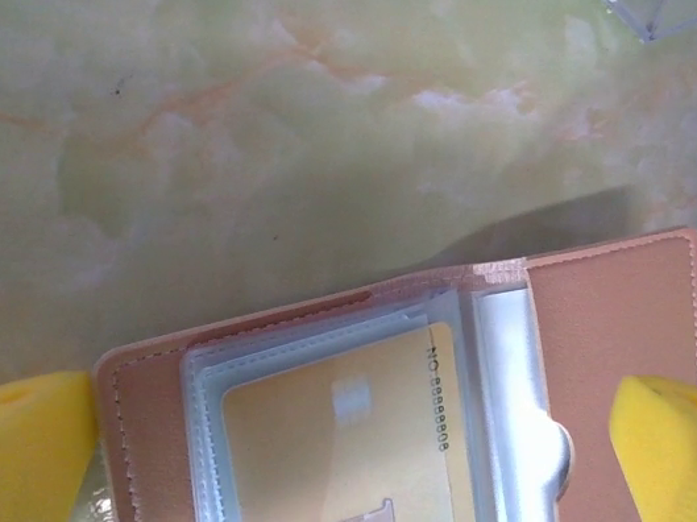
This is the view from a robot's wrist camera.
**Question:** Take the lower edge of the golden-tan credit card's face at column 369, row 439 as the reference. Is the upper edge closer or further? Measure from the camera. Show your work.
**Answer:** Normal (right, down, forward): [0.45, 0.08, -0.89]
Result: Closer

